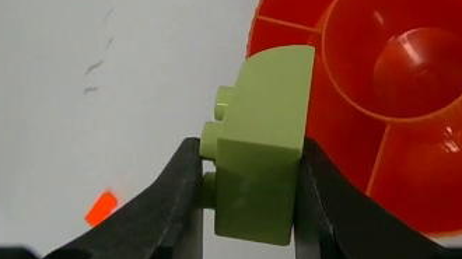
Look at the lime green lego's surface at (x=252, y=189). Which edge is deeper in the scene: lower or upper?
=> the lower edge
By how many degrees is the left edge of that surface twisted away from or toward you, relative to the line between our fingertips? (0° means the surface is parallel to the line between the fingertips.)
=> 7 deg away from me
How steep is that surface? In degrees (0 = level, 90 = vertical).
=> 40 deg
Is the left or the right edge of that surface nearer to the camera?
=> the right edge
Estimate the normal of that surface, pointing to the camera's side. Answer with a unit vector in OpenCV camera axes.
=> [-0.16, 0.53, -0.83]
